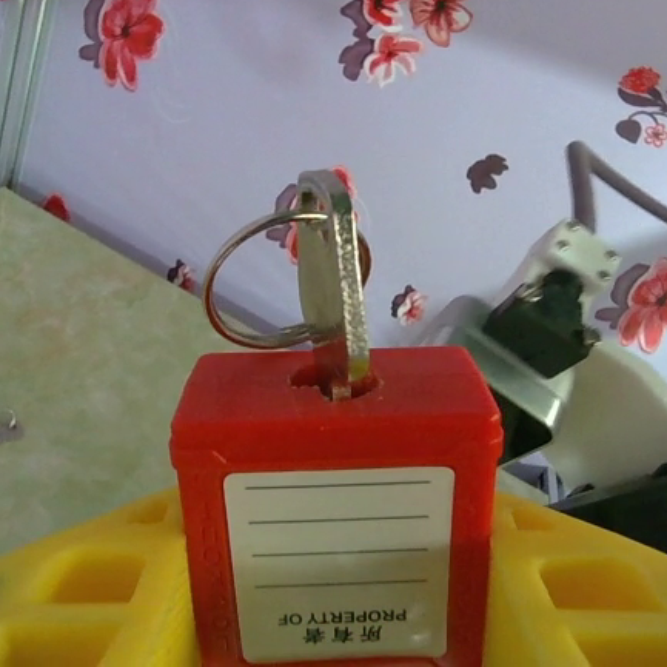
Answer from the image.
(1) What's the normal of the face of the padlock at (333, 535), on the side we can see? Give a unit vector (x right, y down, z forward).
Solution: (0.02, 0.34, -0.94)
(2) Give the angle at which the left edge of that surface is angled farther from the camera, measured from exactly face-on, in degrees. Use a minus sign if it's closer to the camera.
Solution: -1
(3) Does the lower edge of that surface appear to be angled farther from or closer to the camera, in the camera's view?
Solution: Farther from the camera.
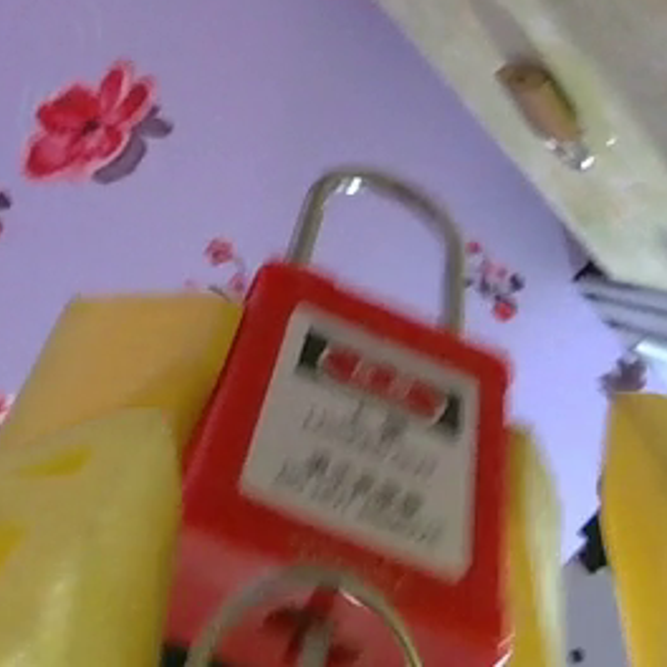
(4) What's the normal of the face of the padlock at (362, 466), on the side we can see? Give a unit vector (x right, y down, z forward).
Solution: (0.38, -0.63, -0.68)
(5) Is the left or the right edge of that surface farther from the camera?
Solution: The right edge.
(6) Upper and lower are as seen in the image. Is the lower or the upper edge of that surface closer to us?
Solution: The lower edge.
